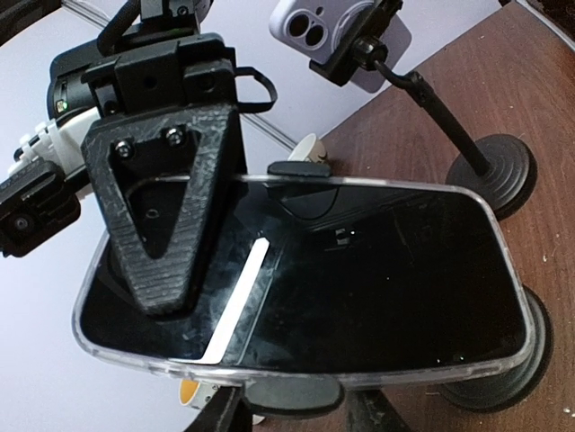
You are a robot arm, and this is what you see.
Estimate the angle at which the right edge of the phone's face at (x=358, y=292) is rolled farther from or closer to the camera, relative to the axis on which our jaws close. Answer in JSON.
{"direction": "farther", "degrees": 2}
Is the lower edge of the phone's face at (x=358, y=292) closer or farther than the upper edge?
Closer
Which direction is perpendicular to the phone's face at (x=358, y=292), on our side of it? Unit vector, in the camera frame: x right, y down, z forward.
[0.00, -0.64, -0.77]
